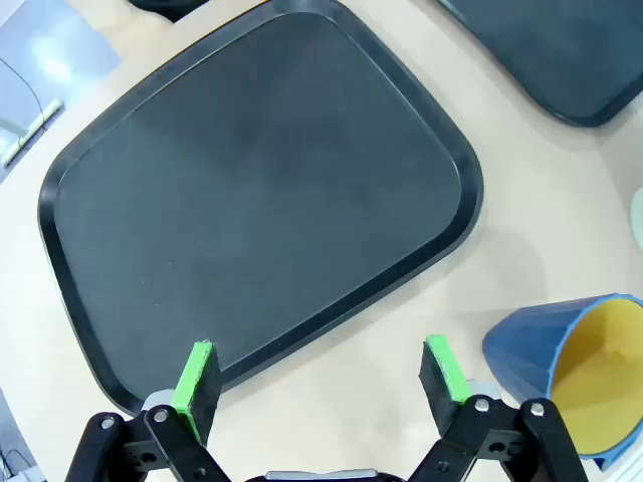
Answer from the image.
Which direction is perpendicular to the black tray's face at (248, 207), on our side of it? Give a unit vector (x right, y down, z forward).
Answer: (-0.10, -0.14, -0.98)
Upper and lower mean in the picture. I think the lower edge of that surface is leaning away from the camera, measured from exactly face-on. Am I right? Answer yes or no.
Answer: No.
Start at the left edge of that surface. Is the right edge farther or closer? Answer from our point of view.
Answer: Closer.
